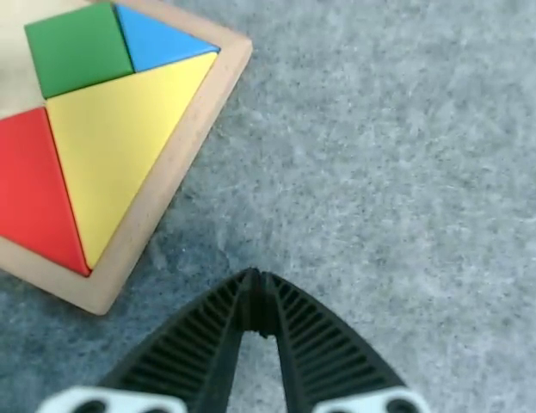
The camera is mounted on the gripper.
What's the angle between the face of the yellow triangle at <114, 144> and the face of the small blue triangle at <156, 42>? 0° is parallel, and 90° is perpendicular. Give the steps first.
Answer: Normal (right, down, forward): (0.01, -0.24, -0.97)
Other normal: (0.01, -0.27, -0.96)
Result: 2 deg
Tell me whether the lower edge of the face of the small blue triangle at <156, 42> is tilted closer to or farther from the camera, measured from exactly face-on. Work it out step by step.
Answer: Normal (right, down, forward): (0.01, -0.27, -0.96)
Result: Closer to the camera
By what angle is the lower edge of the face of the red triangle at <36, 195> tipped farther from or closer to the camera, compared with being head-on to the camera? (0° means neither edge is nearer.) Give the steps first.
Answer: Normal (right, down, forward): (0.00, -0.24, -0.97)
Result: 17 deg closer to the camera
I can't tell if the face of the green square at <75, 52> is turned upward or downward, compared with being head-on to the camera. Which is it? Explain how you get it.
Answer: Normal (right, down, forward): (-0.01, -0.26, -0.97)
Result: Upward
